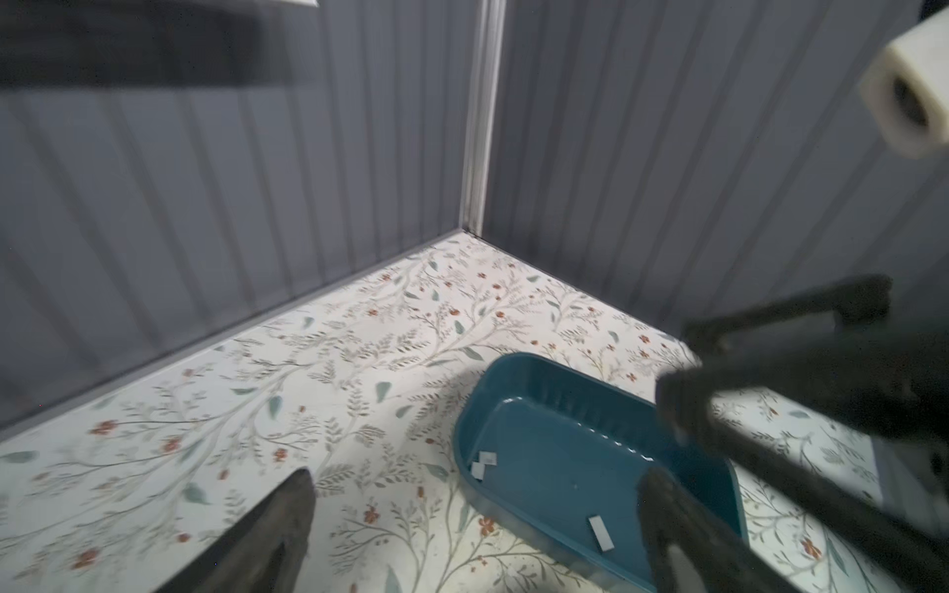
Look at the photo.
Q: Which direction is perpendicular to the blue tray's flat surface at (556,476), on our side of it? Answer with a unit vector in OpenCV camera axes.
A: [0.10, -0.79, -0.61]
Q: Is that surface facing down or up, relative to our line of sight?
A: Up.
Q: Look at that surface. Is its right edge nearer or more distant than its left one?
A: More distant.
